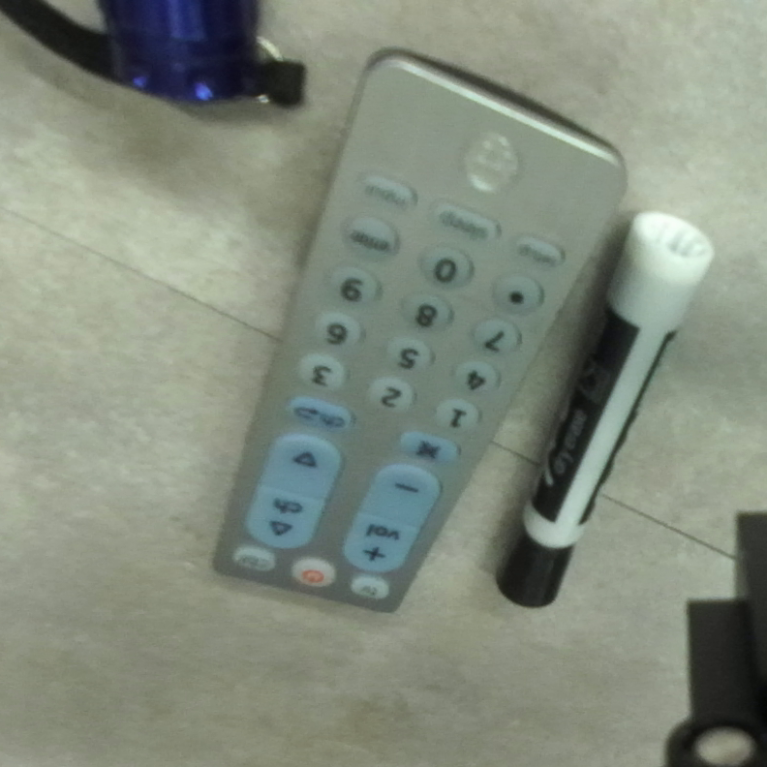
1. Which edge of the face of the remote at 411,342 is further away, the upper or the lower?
lower
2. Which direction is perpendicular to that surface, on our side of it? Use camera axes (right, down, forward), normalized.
[-0.16, 0.66, -0.73]
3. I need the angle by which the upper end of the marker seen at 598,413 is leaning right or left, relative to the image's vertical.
right by 23 degrees
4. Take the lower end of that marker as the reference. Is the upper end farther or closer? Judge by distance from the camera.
closer
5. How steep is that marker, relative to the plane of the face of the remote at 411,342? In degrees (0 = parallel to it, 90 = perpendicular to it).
2 degrees
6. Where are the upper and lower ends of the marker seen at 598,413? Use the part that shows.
680,219 and 518,603
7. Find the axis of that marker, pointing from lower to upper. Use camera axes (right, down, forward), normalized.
[0.17, -0.74, -0.65]
